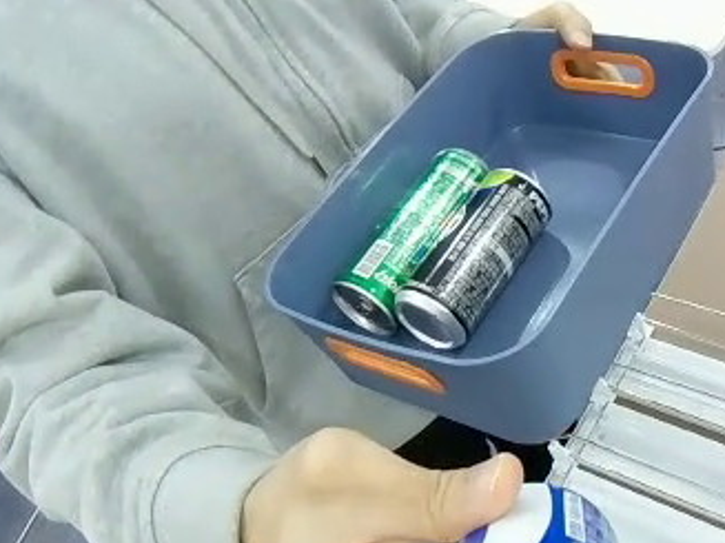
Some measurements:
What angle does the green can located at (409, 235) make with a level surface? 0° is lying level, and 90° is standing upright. 0 degrees.
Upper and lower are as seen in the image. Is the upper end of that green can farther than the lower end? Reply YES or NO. YES
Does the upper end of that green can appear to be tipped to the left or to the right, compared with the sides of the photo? Right.
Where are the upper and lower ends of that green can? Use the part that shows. (472, 153) and (348, 318)
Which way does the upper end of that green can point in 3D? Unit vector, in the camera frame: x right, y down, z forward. (0.56, -0.76, 0.32)
